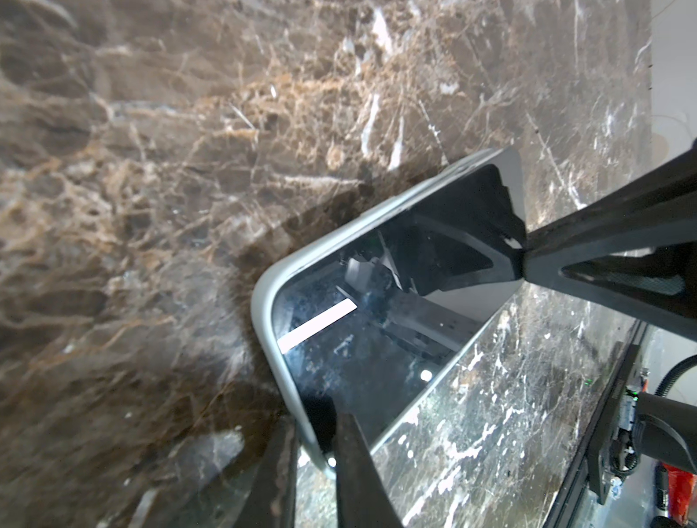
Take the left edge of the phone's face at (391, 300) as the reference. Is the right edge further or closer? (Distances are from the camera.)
further

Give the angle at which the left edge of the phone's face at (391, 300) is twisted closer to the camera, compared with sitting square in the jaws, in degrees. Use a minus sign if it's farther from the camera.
34

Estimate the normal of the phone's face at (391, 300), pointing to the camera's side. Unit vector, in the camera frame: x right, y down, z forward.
x=0.66, y=0.05, z=-0.75

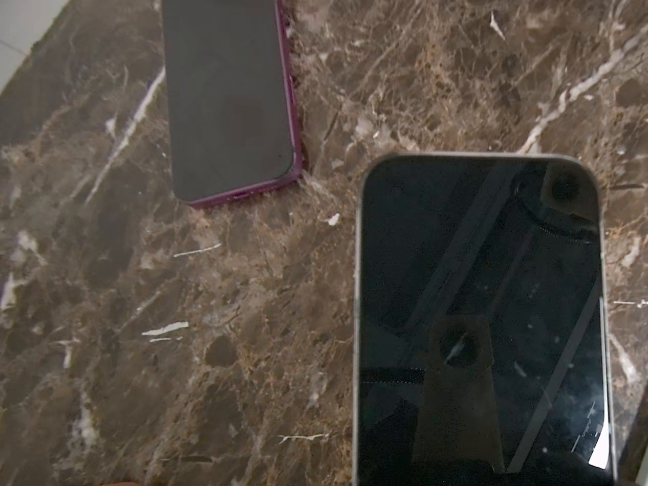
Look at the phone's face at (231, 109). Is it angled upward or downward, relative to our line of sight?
upward

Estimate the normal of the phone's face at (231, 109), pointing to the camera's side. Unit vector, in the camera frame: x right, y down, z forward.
x=-0.48, y=-0.30, z=-0.82

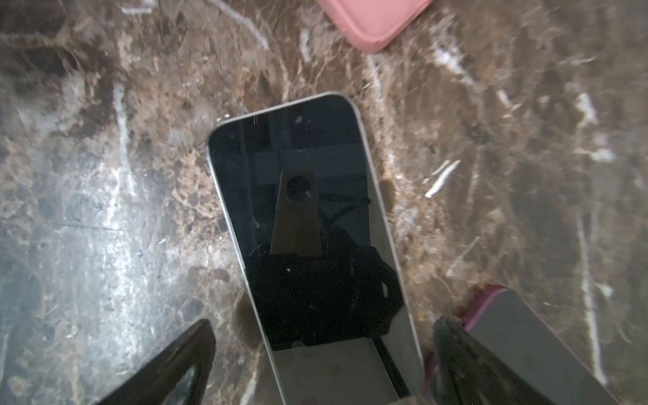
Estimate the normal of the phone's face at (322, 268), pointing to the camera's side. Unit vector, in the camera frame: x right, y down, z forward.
x=0.13, y=0.04, z=-0.99

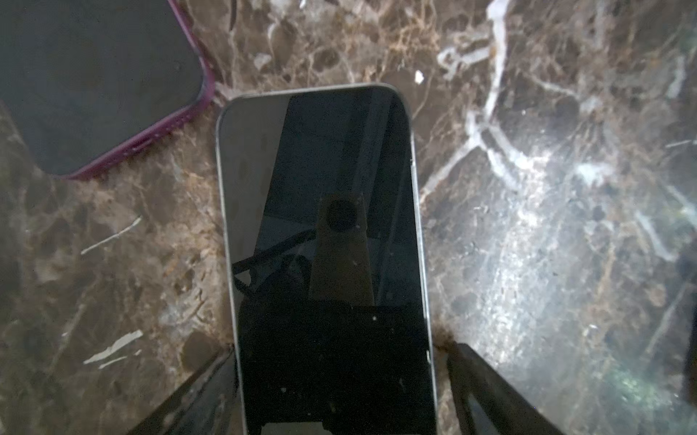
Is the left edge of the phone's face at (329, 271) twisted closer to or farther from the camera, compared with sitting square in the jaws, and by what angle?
0°

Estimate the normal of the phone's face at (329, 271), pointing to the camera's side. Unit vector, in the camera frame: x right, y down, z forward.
x=0.02, y=0.02, z=-1.00

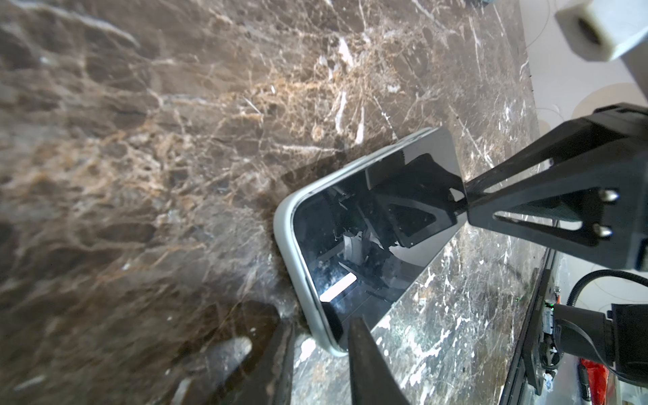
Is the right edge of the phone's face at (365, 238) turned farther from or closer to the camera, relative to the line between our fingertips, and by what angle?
farther from the camera by 36°

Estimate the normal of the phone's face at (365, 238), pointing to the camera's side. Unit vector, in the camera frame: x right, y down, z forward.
x=0.60, y=-0.06, z=-0.80

